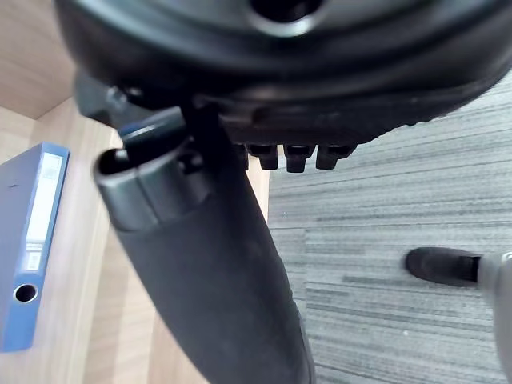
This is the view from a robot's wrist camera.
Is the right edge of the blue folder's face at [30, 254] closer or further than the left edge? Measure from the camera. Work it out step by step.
Normal (right, down, forward): x=0.81, y=-0.08, z=-0.59
Result: Further.

